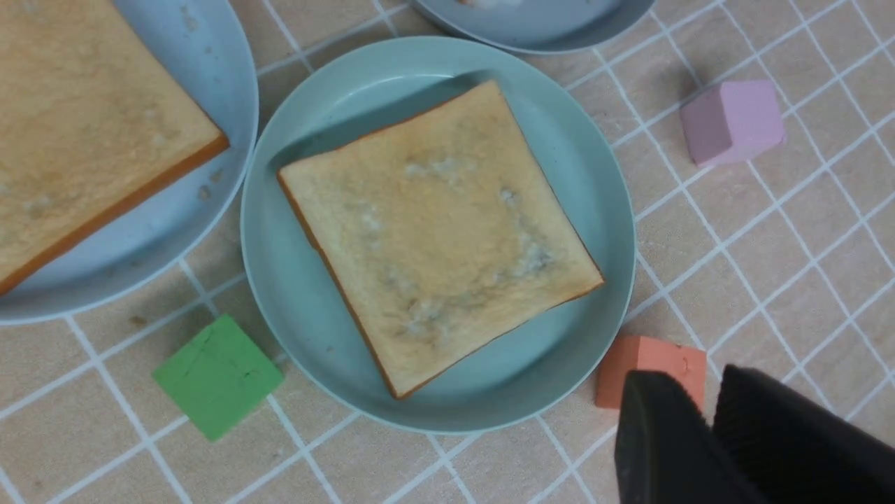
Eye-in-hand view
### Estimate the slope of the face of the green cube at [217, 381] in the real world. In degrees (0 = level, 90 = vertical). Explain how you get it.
Normal (right, down, forward): (0.27, -0.20, -0.94)
Up: (0.26, -0.20, -0.94)
Result: 1°

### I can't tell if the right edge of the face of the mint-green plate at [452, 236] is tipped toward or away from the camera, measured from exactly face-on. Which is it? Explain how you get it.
Normal (right, down, forward): (0.25, -0.22, -0.94)
Result: away

